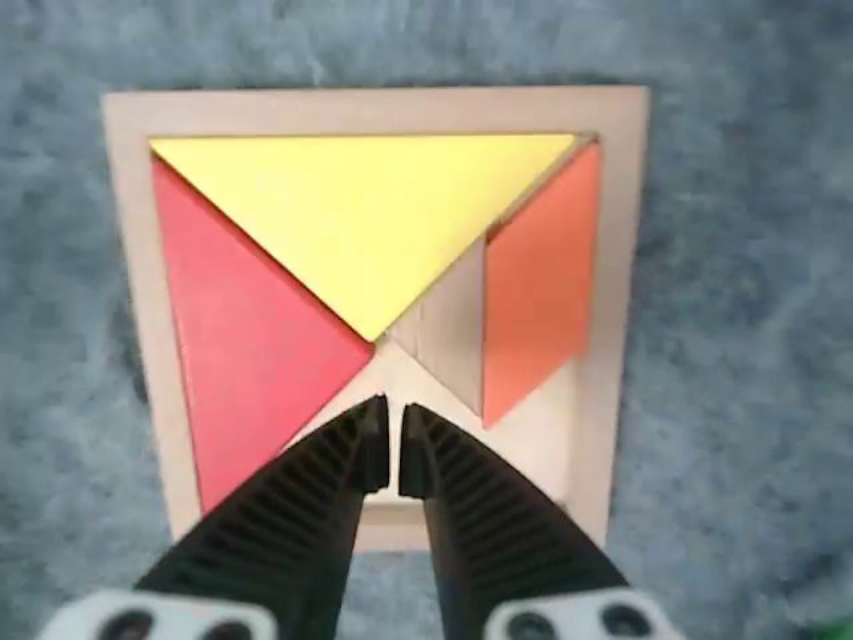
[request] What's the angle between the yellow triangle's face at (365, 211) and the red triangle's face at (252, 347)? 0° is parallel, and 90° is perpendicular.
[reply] 3 degrees.
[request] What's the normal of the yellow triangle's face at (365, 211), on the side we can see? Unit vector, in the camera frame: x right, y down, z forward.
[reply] [-0.02, 0.24, -0.97]
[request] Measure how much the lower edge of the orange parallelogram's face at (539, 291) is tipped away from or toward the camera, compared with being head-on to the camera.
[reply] Away by 14 degrees.
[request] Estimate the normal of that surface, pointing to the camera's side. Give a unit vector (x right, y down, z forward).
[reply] [0.00, 0.28, -0.96]
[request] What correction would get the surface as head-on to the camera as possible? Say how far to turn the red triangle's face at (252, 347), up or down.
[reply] Turn it up by 20 degrees.
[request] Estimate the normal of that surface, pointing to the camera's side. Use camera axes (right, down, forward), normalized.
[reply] [-0.04, 0.28, -0.96]
